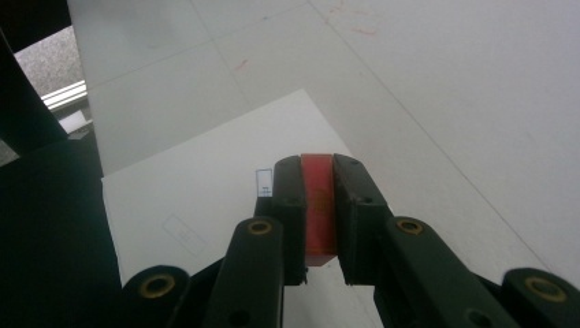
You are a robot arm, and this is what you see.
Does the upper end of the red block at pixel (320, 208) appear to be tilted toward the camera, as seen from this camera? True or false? False
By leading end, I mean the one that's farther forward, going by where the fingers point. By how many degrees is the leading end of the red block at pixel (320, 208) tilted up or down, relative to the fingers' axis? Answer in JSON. {"direction": "up", "degrees": 43}
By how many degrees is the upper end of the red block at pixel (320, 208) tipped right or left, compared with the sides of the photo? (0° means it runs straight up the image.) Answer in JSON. {"direction": "left", "degrees": 3}
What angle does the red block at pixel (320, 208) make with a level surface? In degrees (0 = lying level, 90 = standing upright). 3 degrees
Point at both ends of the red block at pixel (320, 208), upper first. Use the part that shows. (317, 154) and (323, 265)
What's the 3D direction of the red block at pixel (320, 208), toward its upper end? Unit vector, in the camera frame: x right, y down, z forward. [-0.01, -0.86, 0.50]
